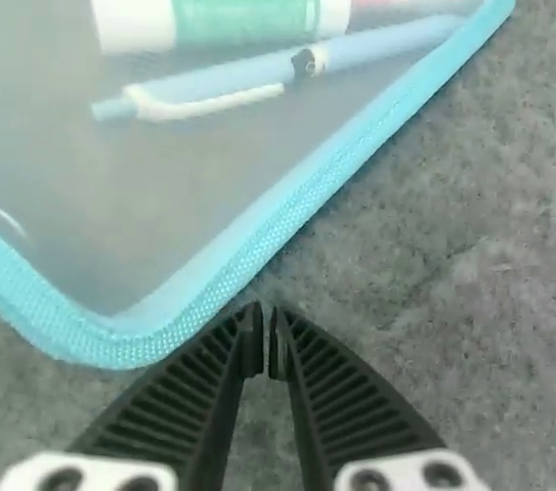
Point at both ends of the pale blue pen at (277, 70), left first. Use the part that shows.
(95, 118) and (464, 20)
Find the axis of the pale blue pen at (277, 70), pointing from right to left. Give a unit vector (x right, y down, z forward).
x=-0.89, y=0.36, z=-0.28
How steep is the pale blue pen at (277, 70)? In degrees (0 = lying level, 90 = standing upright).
1 degree.
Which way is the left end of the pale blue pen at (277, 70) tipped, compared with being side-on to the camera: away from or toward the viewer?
Toward.
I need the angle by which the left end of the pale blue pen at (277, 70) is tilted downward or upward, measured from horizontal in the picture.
15 degrees down.
